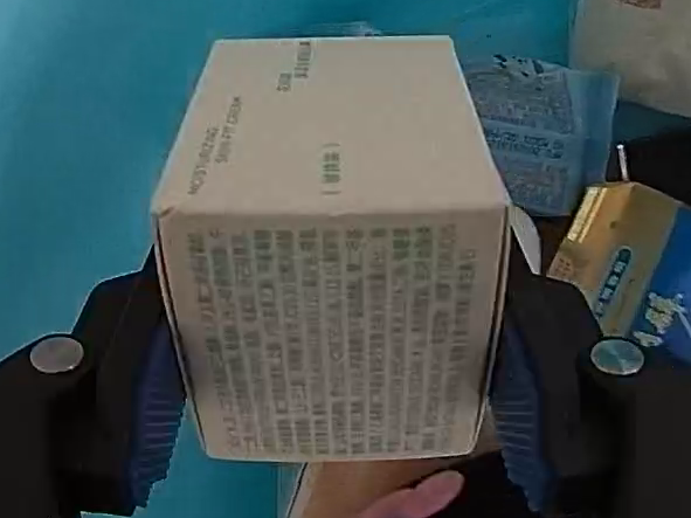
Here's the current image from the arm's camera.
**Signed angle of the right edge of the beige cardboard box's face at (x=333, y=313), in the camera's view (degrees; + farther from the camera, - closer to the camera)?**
-1

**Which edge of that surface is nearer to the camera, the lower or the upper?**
the upper edge

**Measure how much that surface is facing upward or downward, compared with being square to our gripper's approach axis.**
5 deg downward

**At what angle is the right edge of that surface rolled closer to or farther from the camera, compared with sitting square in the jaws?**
1 deg closer to the camera

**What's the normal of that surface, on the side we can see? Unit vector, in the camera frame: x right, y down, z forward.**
x=0.00, y=0.62, z=-0.78

